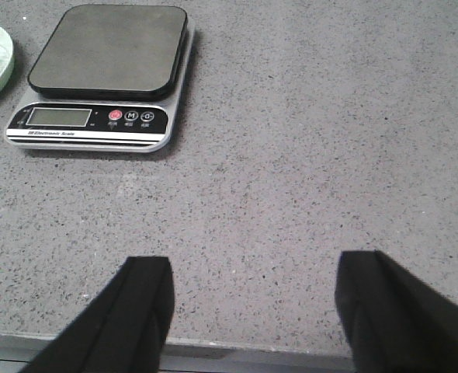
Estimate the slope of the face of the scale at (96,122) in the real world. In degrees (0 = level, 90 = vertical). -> 7°
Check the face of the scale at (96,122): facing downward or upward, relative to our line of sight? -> upward
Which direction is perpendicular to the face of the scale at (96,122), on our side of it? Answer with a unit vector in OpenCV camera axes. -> x=-0.05, y=-0.48, z=-0.88
